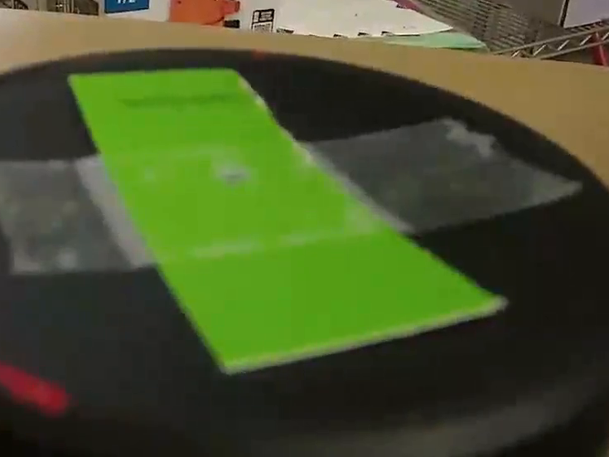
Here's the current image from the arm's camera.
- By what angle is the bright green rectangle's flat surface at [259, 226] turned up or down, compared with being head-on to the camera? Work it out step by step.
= Normal (right, down, forward): x=0.12, y=-0.84, z=-0.54
Result: 57 deg up.
